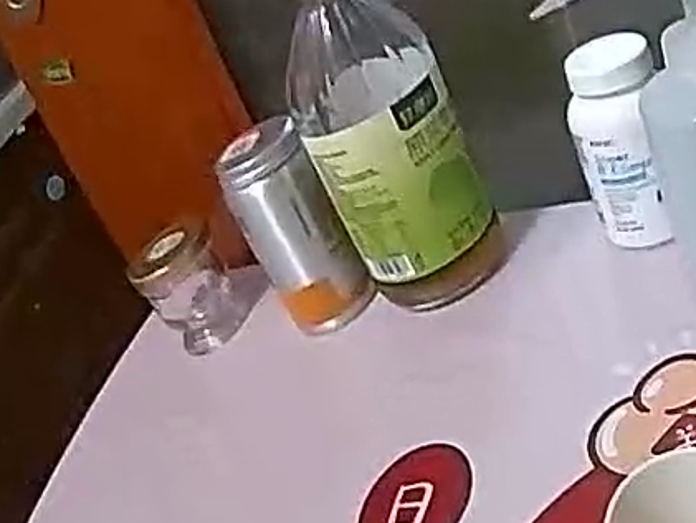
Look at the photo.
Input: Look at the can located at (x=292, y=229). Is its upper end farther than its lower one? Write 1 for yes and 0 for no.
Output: 0
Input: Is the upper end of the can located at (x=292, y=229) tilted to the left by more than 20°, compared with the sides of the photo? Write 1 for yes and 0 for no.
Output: 1
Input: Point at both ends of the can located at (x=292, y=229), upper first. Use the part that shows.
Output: (x=243, y=133) and (x=344, y=324)
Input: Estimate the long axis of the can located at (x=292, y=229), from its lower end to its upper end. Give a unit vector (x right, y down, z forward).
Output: (-0.46, -0.79, -0.40)
